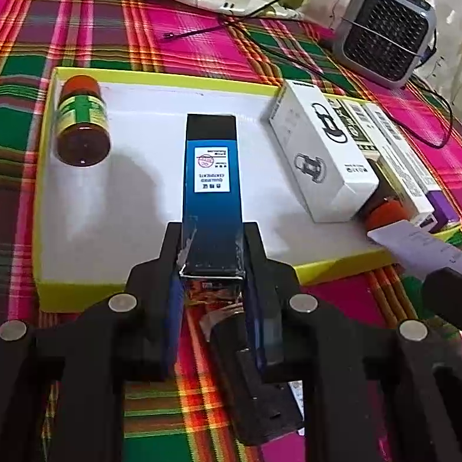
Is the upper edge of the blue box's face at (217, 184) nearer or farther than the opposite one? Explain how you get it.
Normal (right, down, forward): (0.01, -0.33, -0.94)
Result: farther
